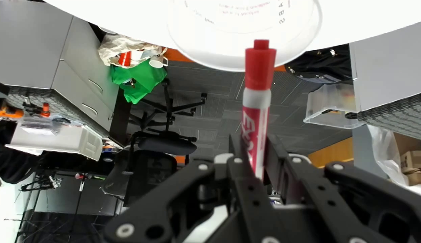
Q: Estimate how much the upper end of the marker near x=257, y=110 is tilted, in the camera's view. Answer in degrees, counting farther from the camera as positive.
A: -21
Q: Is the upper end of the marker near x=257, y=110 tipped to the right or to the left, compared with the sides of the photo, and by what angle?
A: 4° to the right
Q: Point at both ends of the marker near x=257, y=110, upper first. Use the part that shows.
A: x=261, y=39 and x=252, y=179
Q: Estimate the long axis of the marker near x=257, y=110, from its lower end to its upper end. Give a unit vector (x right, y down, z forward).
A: x=-0.01, y=-0.93, z=-0.37
